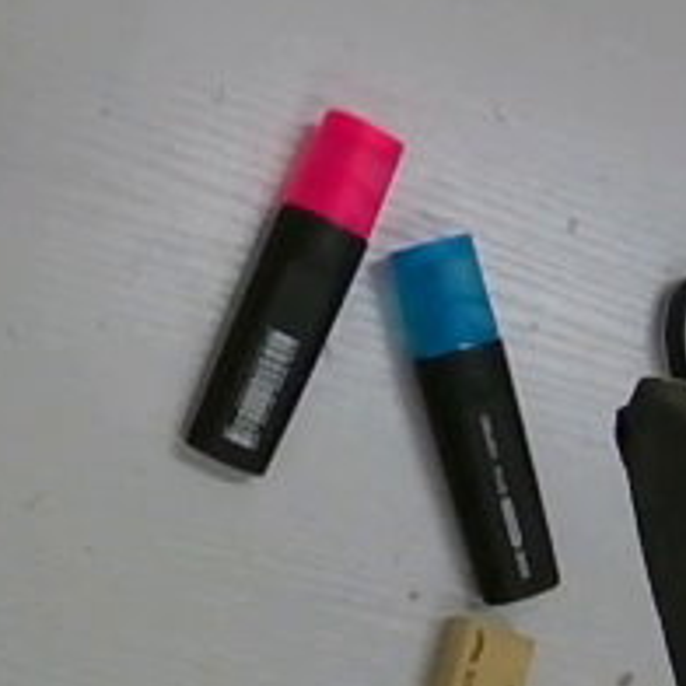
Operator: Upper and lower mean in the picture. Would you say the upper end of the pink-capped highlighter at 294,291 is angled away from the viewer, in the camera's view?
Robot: yes
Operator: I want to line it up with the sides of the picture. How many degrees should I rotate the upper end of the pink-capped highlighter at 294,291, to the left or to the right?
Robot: turn it left by 24°
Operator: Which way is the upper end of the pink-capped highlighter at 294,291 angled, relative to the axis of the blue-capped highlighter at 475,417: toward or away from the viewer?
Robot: away
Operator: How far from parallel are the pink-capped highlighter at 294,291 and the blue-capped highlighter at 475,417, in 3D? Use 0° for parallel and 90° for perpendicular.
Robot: 40°
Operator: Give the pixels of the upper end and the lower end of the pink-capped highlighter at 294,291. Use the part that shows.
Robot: 369,122 and 218,461
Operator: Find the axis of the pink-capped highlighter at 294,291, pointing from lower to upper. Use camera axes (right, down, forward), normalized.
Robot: [0.39, -0.90, 0.19]
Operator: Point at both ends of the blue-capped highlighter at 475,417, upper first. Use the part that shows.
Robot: 428,242 and 524,599
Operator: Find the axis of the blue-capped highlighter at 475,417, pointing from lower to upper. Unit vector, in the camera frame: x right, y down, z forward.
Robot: [-0.25, -0.97, 0.00]
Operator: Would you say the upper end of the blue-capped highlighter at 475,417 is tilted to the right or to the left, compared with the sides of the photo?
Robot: left
